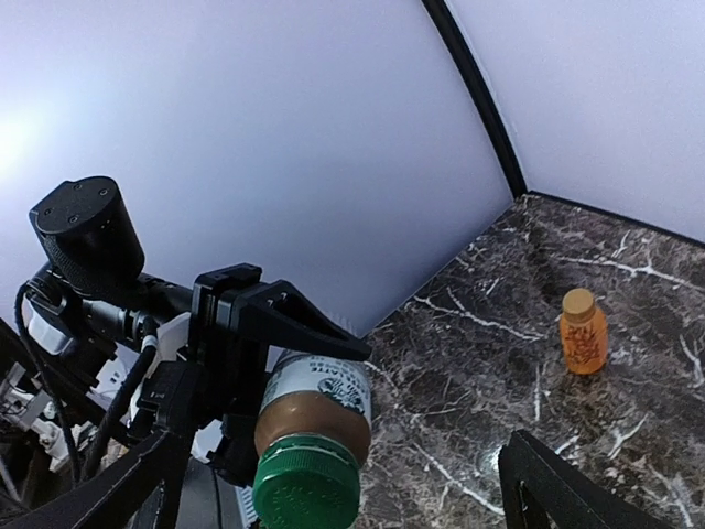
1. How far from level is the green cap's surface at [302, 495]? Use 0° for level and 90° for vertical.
65°
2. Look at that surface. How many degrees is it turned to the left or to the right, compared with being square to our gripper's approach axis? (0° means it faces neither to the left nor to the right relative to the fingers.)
Right by 1°
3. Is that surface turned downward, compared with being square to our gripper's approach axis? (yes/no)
No
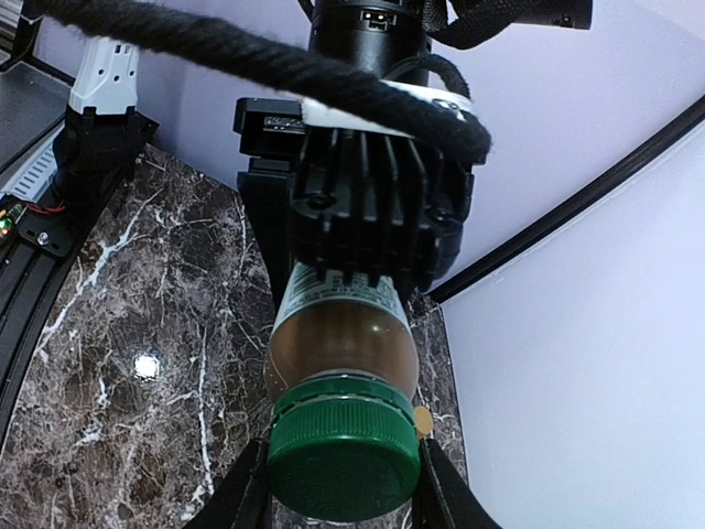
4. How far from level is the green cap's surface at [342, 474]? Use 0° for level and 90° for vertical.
68°
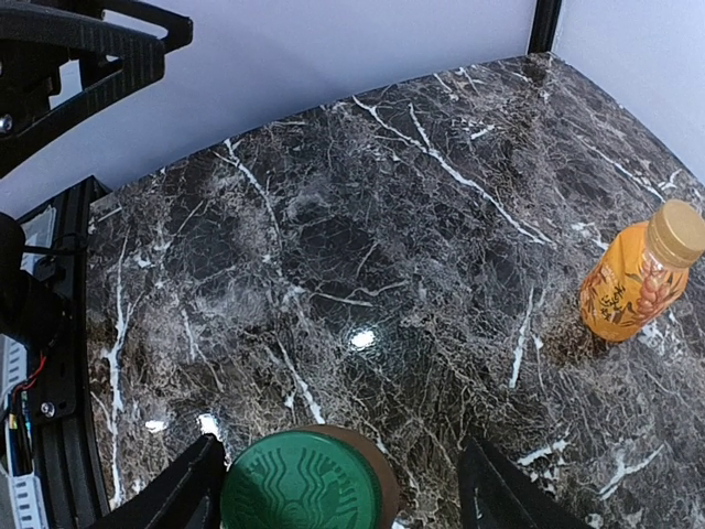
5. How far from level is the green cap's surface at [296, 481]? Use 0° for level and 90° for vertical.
1°
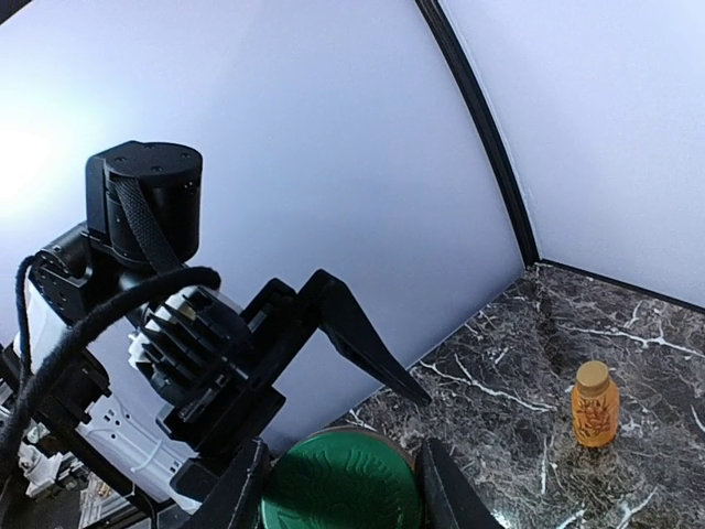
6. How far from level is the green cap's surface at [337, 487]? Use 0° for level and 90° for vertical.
32°
